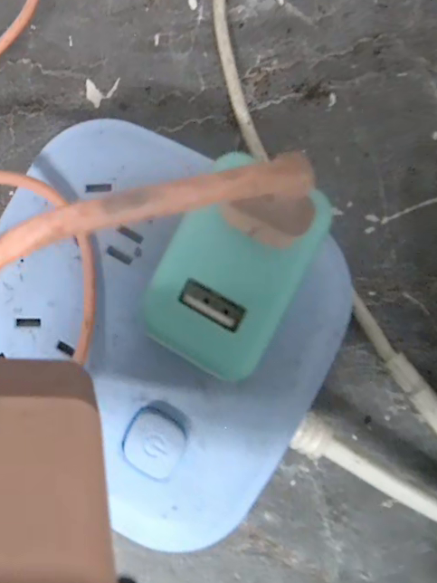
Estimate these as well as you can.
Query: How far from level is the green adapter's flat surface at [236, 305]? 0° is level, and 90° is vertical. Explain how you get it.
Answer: Normal (right, down, forward): [-0.02, -0.03, -1.00]
Up: [0.08, -0.03, -1.00]
Result: 6°
